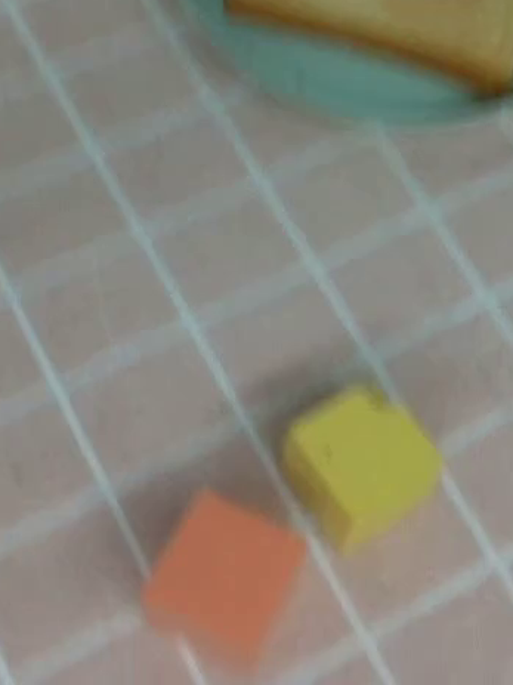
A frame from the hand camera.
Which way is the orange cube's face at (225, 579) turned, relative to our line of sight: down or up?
up
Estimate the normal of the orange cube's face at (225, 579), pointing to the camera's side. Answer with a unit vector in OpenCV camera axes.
[0.12, -0.37, -0.92]
